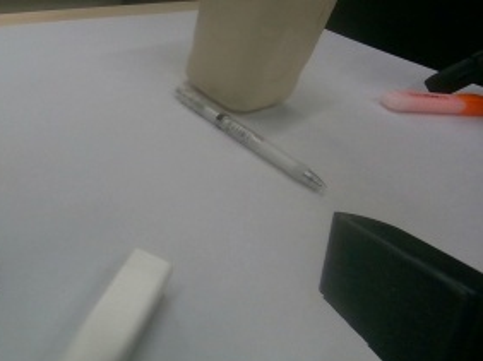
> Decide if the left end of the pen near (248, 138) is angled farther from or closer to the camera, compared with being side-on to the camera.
farther
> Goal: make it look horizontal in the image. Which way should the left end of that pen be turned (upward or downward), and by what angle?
turn it down by 34°
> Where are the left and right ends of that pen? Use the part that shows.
(176, 90) and (324, 189)
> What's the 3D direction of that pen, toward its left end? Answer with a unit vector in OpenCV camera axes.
(-0.73, -0.58, 0.37)
